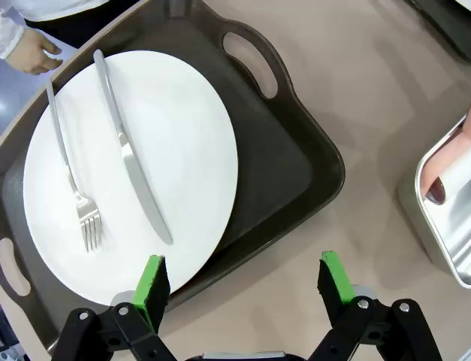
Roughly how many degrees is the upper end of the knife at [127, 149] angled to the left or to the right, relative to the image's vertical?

to the left by 20°

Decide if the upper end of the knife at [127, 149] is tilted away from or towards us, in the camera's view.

away from us

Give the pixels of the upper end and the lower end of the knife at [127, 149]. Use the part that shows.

[96, 50] and [167, 245]

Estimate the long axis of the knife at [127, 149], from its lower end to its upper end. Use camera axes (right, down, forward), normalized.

(-0.42, -0.90, 0.09)

